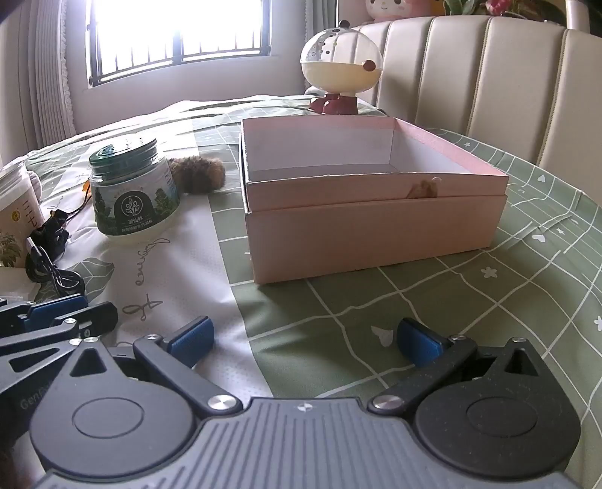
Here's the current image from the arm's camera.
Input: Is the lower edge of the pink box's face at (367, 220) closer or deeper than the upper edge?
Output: deeper
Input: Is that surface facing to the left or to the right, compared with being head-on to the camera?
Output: right
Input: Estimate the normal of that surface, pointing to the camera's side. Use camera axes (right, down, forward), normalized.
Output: x=0.20, y=0.54, z=-0.82
